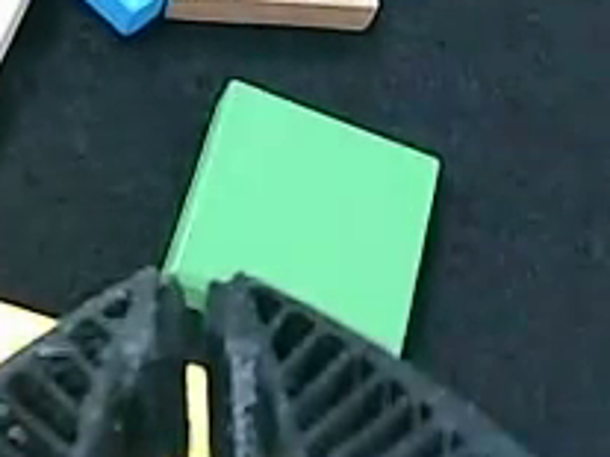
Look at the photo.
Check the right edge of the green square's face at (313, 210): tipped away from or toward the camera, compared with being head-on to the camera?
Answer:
away from the camera
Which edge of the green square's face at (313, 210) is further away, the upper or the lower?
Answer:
the upper edge
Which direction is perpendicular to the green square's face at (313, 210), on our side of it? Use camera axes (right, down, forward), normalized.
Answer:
x=0.29, y=-0.38, z=-0.88
